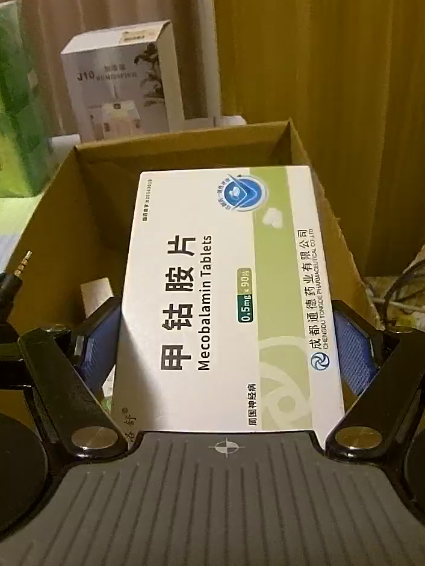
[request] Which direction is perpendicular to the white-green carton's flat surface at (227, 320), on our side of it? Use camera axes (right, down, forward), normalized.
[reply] [-0.08, -0.47, -0.88]
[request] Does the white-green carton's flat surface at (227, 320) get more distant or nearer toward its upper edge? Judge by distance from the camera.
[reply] More distant
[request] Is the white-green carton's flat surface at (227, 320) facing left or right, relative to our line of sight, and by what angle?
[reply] Left by 3°
